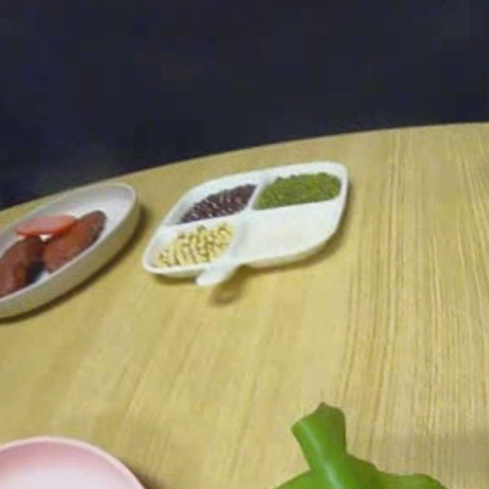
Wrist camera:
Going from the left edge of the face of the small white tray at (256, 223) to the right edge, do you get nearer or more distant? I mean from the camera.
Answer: nearer
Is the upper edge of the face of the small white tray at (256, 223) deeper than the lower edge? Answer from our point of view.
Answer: yep
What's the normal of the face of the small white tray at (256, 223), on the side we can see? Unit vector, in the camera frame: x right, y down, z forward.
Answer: (-0.34, -0.81, -0.49)
